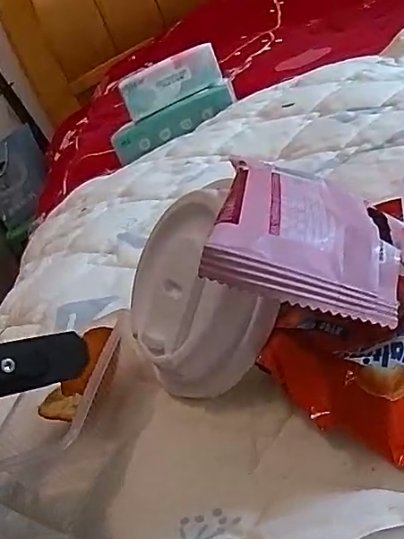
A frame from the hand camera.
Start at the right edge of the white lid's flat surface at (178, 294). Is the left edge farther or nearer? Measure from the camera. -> Farther
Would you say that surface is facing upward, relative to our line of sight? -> Yes
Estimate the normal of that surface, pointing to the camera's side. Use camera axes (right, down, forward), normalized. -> (-0.79, -0.23, -0.57)
